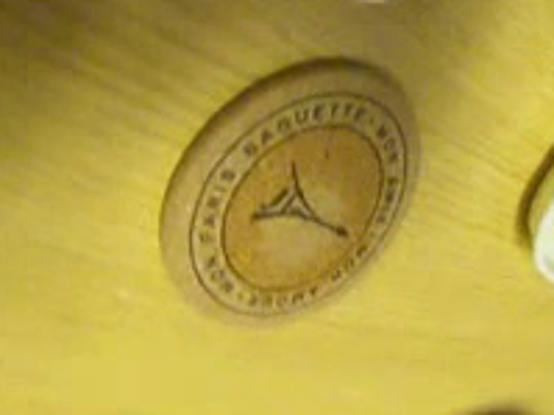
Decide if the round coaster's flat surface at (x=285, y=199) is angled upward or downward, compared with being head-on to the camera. Down.
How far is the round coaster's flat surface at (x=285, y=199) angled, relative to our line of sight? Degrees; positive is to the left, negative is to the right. -37
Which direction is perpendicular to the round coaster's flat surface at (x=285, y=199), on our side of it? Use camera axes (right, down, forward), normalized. (0.55, 0.37, -0.74)
